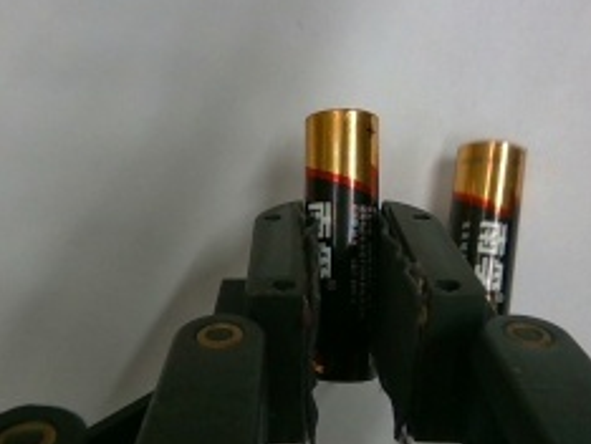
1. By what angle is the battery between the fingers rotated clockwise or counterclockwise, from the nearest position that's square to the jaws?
3 degrees counterclockwise.
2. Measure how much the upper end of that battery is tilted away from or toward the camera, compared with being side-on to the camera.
8 degrees toward the camera.
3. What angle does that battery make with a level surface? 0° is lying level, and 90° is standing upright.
13 degrees.
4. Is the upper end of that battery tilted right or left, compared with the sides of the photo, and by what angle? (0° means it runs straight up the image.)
2 degrees left.
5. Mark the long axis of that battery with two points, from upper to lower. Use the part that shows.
(x=339, y=109) and (x=349, y=379)
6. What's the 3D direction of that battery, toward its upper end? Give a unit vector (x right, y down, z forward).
[-0.05, -0.99, -0.09]
